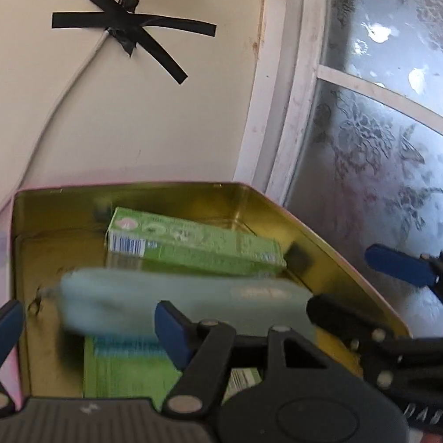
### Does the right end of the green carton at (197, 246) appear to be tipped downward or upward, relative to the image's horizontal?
down

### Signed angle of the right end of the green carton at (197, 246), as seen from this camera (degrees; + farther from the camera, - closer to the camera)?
6

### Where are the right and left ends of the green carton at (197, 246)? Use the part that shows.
(286, 264) and (107, 228)

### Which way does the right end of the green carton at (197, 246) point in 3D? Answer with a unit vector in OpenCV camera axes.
x=0.97, y=0.19, z=0.15

